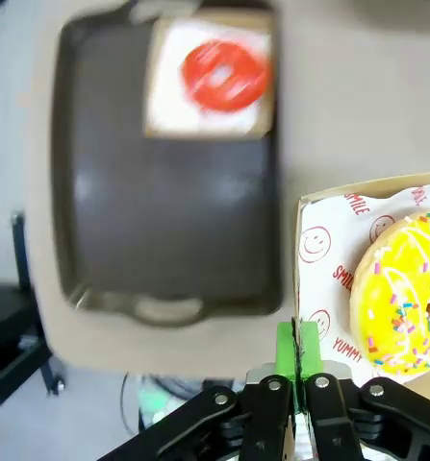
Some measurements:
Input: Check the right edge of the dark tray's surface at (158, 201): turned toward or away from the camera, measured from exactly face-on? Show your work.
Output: Normal (right, down, forward): (-0.13, 0.14, -0.98)
Result: toward
